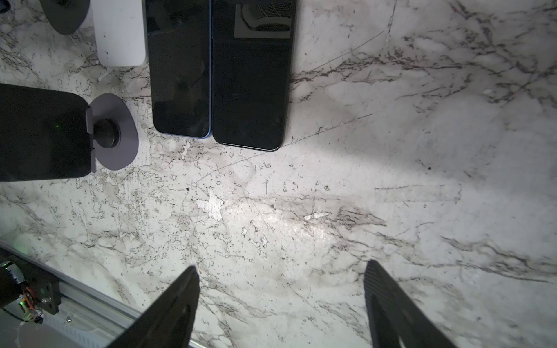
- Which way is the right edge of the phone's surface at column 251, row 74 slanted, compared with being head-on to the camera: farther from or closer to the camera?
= Closer to the camera.
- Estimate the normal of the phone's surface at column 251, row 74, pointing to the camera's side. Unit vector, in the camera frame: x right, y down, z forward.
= (-0.26, 0.23, -0.94)
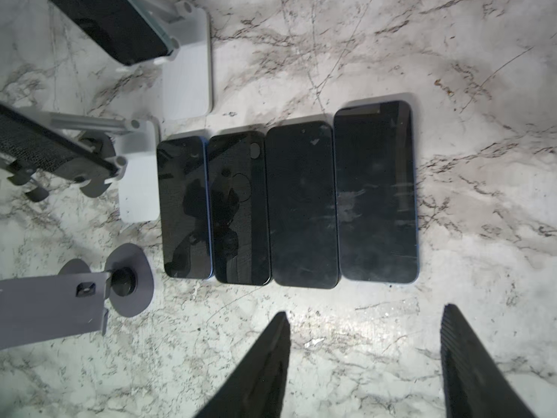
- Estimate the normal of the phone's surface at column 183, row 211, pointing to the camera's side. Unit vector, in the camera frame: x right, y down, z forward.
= (-0.53, 0.09, -0.84)
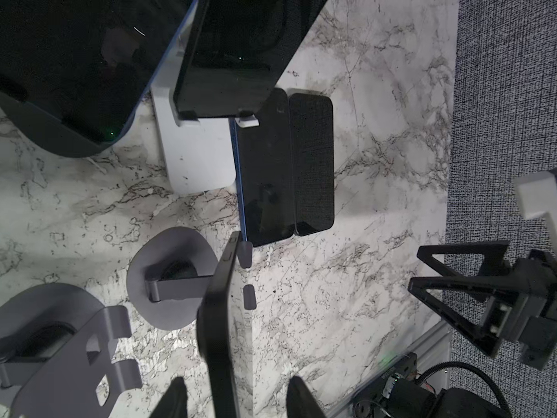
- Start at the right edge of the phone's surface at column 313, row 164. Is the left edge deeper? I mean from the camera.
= No.
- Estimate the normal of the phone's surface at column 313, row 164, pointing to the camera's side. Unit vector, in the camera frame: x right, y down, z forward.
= (0.68, 0.03, -0.73)
